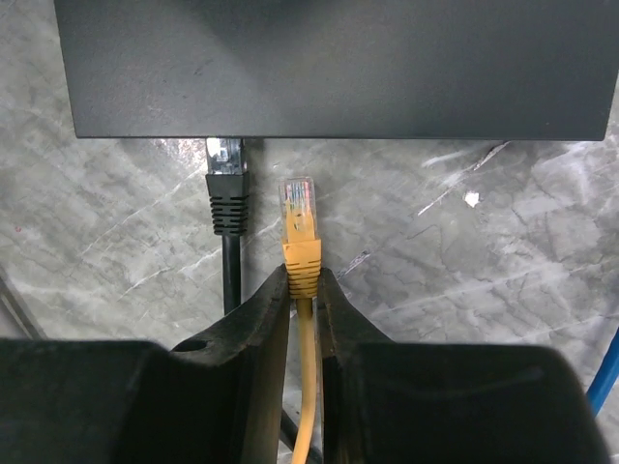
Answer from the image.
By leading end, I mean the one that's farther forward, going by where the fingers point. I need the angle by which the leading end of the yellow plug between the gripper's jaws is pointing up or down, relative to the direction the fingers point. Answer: 63 degrees up
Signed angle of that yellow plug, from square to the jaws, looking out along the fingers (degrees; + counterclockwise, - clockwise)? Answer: 2
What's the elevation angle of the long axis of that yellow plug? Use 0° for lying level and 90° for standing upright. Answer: 7 degrees
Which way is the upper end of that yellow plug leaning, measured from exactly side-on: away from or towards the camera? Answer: towards
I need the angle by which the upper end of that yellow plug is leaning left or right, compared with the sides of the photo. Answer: 3 degrees left
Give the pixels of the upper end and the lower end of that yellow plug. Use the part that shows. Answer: (296, 178) and (313, 462)
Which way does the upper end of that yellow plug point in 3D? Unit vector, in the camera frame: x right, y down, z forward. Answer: (-0.04, -0.92, -0.39)
